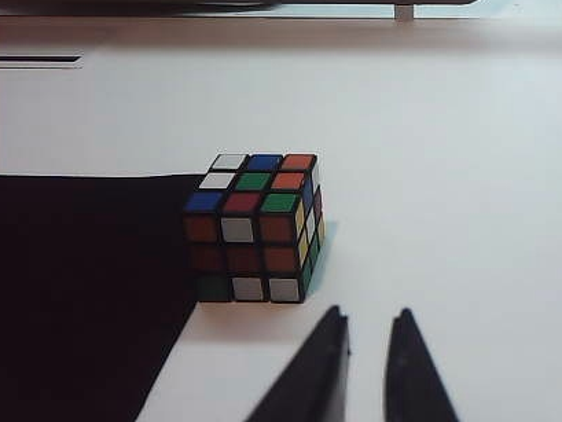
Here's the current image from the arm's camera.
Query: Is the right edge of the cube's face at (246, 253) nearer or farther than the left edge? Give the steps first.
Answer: Normal (right, down, forward): x=-0.22, y=0.59, z=-0.77
Result: nearer
